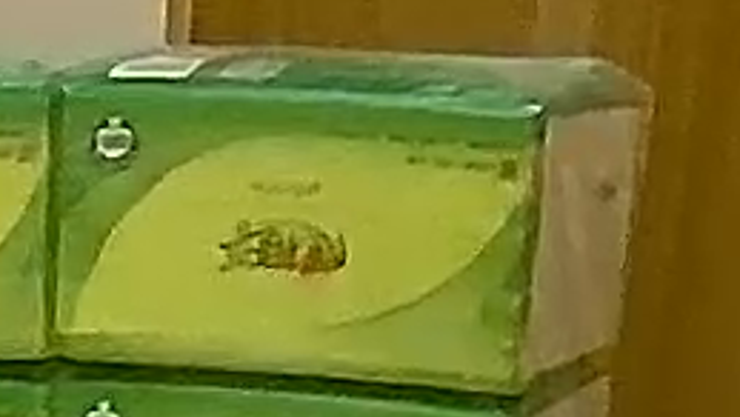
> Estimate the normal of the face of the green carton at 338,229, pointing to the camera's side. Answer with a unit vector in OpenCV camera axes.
x=-0.35, y=0.06, z=-0.94
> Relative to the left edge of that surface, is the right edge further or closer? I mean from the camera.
closer
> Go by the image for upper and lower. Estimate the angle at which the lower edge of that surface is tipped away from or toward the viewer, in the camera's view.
4° away from the viewer
